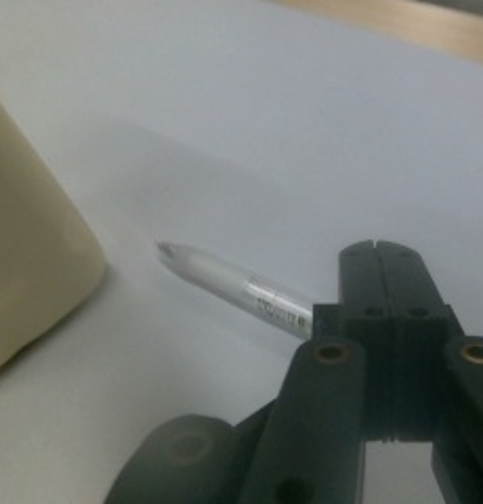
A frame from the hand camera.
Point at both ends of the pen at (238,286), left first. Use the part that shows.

(155,247) and (316,323)

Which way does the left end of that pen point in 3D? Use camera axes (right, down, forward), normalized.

(-0.79, -0.35, 0.50)

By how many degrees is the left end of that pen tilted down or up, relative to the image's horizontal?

25° up

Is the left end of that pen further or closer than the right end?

further

